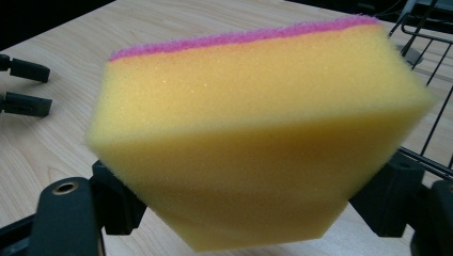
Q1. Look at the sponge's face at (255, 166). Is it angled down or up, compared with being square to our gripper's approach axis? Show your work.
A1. Normal (right, down, forward): [0.07, 0.77, -0.63]
Fingers: [-0.01, -0.31, 0.95]
Result: Down

